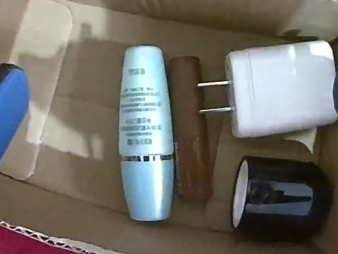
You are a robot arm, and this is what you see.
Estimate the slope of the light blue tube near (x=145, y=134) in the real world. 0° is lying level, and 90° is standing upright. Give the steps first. Ends: lower (x=152, y=221); upper (x=141, y=45)
Axis, upper to lower (right, down, forward): (0.06, 1.00, -0.04)
Up: (-0.08, 0.04, -1.00)
Result: 4 degrees
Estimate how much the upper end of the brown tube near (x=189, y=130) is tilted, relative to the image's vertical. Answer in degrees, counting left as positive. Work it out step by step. Ends: upper (x=182, y=56); lower (x=197, y=204)
Result: 6
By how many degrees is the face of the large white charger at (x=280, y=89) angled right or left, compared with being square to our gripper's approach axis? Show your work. Normal (right, down, forward): (-0.05, 0.06, -1.00)
Fingers: (0.04, -0.65, 0.76)
Result: Left by 1 degree
